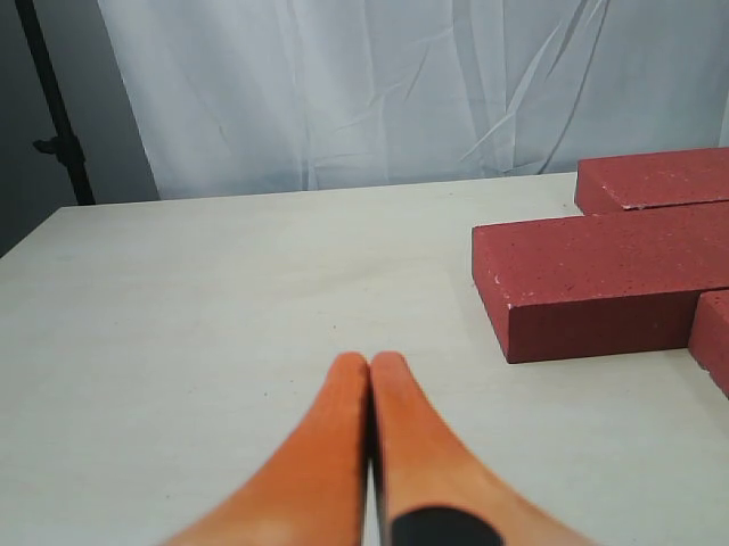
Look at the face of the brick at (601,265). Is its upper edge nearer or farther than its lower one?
farther

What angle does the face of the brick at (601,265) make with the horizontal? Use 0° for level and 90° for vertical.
1 deg

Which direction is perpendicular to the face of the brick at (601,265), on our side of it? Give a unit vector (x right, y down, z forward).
[-0.09, -0.84, -0.53]

